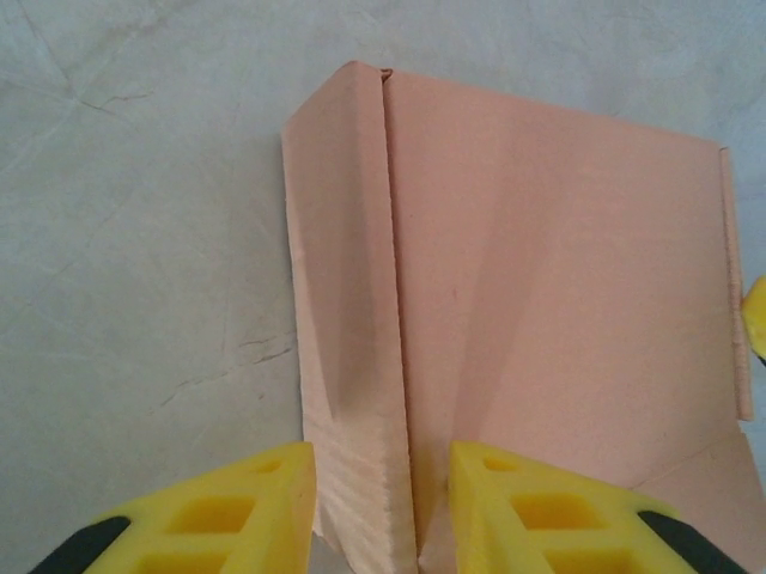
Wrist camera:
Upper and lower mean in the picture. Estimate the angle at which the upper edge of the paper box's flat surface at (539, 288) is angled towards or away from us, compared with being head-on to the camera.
away by 3°
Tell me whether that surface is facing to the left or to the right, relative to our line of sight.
right
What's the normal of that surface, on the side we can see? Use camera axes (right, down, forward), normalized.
x=0.54, y=-0.03, z=-0.84
